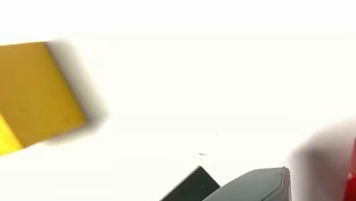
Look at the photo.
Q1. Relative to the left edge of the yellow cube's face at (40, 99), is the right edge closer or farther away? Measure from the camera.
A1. Farther away.

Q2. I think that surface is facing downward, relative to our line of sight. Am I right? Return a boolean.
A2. False

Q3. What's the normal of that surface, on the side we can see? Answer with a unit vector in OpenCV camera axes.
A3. (0.81, -0.25, -0.53)

